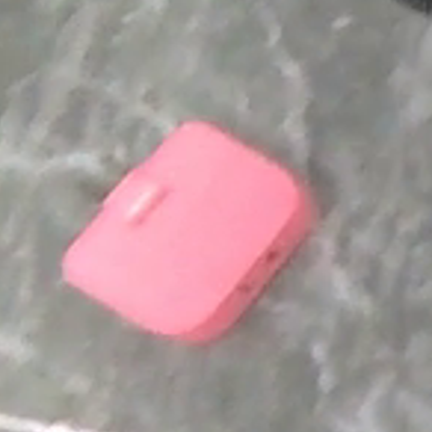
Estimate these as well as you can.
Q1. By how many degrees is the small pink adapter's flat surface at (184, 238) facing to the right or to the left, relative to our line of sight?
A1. left by 25 degrees

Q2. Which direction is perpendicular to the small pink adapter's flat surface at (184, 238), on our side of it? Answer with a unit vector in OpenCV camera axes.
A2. [-0.37, -0.35, -0.86]

